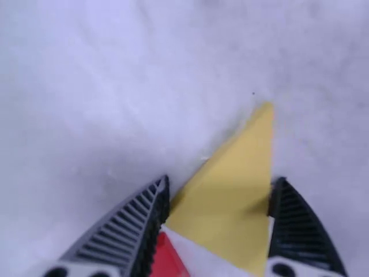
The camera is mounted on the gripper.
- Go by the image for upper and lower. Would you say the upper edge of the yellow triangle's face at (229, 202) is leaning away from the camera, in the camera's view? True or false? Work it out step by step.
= Normal (right, down, forward): [-0.05, 0.43, -0.90]
Result: false
